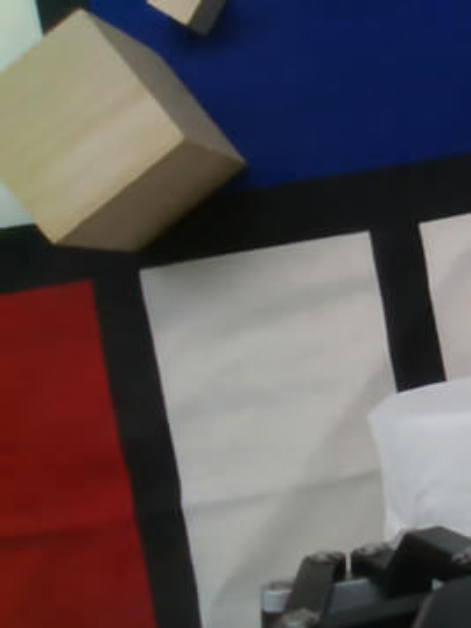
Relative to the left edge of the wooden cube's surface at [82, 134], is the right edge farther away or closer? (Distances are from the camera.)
Closer
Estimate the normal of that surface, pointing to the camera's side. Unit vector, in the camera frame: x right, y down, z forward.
x=-0.36, y=0.02, z=-0.93
